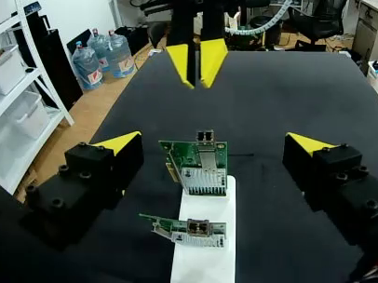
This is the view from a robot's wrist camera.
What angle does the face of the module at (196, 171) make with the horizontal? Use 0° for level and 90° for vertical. 86°
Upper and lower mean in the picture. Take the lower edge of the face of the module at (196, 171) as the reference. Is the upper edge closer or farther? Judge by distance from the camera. Closer
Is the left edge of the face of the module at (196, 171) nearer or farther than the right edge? Farther
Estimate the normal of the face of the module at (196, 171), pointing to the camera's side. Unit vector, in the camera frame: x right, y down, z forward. [-0.13, 0.78, -0.61]
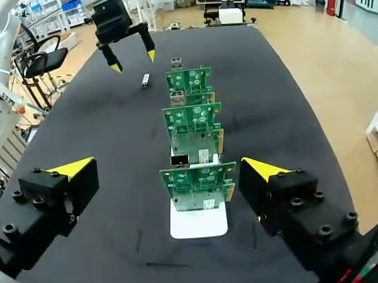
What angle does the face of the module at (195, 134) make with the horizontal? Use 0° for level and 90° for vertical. 89°
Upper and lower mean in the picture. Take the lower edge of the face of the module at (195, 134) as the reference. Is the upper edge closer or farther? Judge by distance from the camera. Closer
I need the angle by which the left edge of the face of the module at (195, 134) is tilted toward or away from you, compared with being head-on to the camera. Toward by 5°
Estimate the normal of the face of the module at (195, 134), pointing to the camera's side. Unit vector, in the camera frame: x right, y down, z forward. [0.03, 0.78, -0.62]
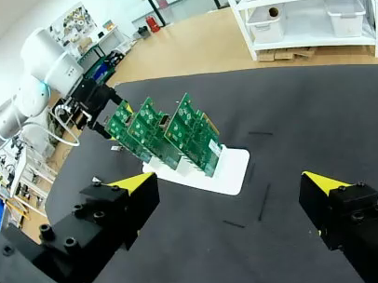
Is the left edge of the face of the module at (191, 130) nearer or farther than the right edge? Nearer
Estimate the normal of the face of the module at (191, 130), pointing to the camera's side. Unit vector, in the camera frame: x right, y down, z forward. [0.77, 0.12, -0.62]
